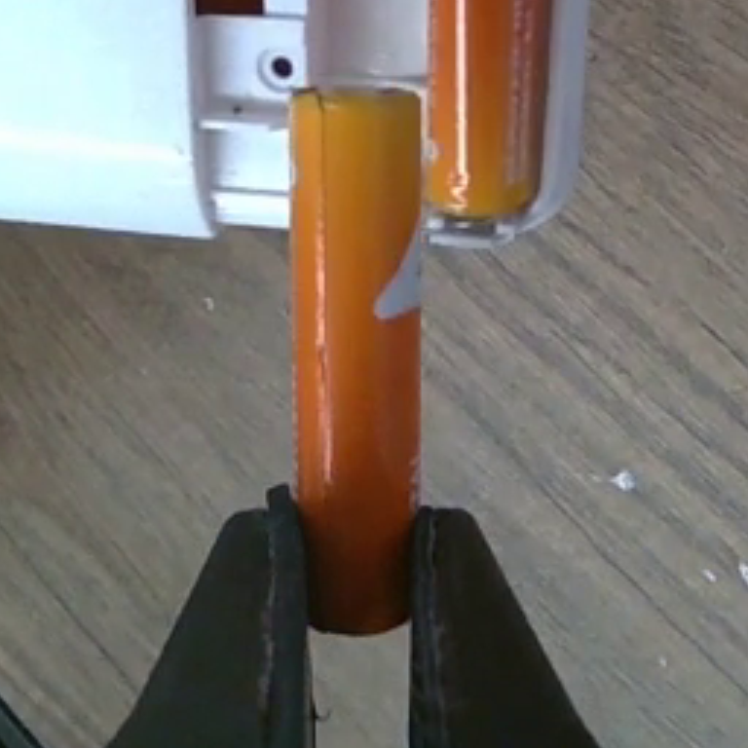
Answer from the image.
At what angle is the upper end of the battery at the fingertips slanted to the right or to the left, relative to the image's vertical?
1 deg to the left.

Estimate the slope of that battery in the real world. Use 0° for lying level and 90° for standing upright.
1 deg.

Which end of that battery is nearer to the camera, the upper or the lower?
The upper end.

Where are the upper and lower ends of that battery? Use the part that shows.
column 352, row 91 and column 359, row 635

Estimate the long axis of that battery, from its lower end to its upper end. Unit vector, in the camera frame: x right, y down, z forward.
x=-0.01, y=-0.94, z=-0.34

